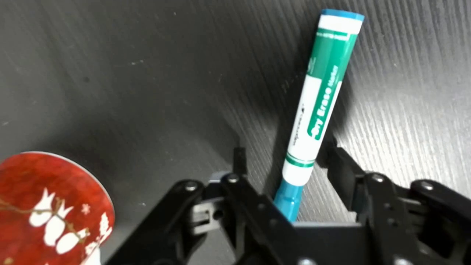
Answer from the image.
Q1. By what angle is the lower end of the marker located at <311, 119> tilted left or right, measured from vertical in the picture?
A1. 17° left

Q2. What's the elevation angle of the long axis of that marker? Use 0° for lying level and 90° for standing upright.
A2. 2°

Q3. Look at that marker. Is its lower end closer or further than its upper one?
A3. further

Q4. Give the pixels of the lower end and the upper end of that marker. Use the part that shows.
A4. <282, 218> and <343, 10>

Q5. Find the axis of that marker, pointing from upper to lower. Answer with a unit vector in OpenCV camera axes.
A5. x=-0.14, y=0.89, z=0.44

